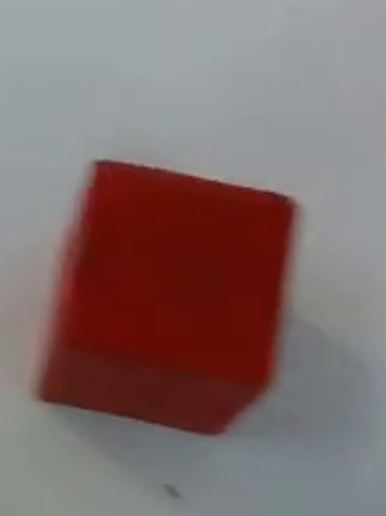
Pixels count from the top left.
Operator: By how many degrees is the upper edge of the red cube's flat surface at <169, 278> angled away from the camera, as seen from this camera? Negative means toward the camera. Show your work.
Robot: Normal (right, down, forward): x=0.22, y=-0.36, z=-0.91
Result: 21
